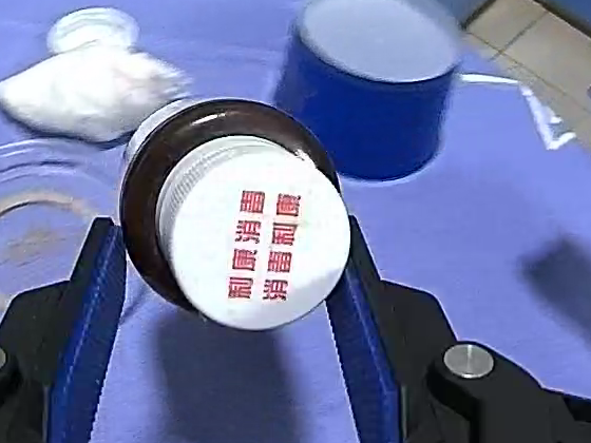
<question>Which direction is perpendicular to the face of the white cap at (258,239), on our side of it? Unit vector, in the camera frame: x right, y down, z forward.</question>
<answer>(0.23, 0.13, -0.96)</answer>
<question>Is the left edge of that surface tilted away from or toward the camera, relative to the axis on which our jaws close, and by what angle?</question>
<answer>6 degrees toward the camera</answer>
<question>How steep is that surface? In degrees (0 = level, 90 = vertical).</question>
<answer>44 degrees</answer>
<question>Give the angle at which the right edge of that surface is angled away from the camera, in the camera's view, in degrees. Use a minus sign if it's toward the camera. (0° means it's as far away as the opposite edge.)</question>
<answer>10</answer>
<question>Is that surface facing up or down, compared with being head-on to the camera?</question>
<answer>down</answer>
